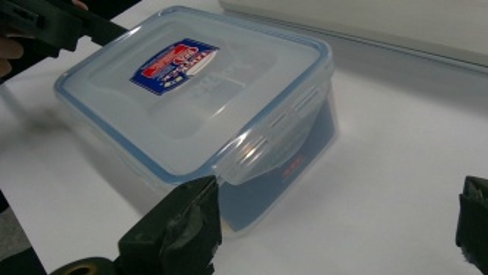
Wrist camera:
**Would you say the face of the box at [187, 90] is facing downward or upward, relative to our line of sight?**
Up

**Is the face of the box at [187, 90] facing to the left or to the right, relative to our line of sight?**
Left

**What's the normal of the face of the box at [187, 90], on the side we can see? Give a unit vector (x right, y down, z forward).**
x=-0.37, y=-0.65, z=-0.66

